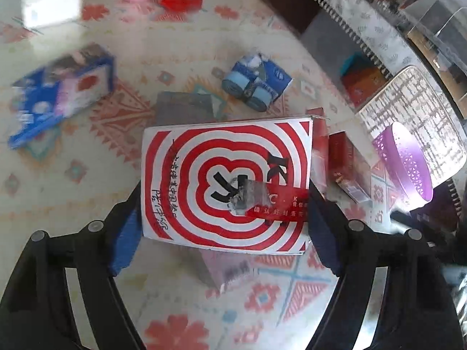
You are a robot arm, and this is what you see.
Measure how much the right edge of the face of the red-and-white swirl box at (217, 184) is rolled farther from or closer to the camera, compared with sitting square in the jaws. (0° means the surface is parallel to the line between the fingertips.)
Closer to the camera by 4°
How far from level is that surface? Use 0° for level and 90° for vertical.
31°
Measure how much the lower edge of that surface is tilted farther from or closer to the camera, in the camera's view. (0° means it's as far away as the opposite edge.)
Farther from the camera by 2°
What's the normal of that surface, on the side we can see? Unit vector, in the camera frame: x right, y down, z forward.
x=-0.02, y=0.00, z=-1.00
